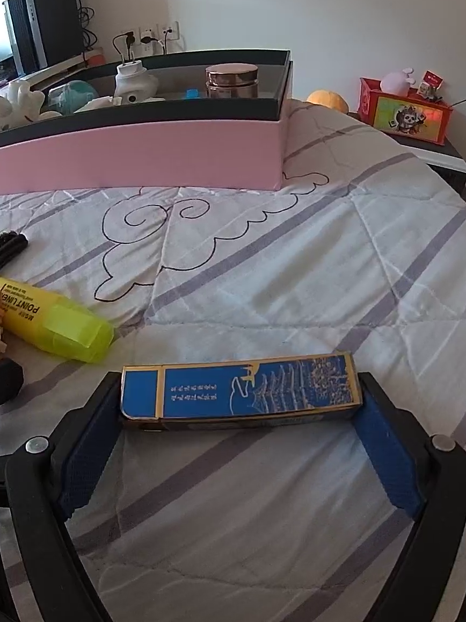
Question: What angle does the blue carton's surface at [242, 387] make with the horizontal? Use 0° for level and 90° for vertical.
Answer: 4 degrees

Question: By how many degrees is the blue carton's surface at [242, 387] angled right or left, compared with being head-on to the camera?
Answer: 2 degrees left

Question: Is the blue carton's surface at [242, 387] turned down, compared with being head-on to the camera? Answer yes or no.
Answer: no

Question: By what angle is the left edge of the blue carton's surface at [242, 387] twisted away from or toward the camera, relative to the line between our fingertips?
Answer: 3 degrees away

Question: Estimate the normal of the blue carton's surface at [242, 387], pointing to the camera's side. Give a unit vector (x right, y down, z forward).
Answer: [-0.06, -0.56, -0.83]

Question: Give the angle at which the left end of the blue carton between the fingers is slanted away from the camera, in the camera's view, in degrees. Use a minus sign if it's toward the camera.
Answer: 1

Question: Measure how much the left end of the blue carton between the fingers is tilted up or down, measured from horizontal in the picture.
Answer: 3 degrees down

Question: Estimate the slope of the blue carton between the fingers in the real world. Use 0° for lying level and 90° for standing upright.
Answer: 0 degrees

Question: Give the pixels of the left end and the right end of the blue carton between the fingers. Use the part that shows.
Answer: [120, 396] and [360, 384]

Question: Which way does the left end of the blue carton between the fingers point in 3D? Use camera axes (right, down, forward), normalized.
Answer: [-1.00, 0.05, 0.03]

